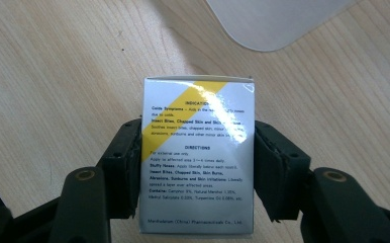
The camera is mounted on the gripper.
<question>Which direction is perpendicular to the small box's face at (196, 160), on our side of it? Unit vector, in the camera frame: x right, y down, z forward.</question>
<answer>x=0.10, y=-0.09, z=-0.99</answer>
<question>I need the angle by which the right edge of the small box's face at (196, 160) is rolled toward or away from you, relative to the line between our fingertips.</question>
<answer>0 degrees.</answer>
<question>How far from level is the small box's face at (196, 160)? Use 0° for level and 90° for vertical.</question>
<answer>2 degrees.</answer>
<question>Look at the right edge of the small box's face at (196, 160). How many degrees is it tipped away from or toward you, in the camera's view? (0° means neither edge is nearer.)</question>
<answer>Away by 6 degrees.</answer>
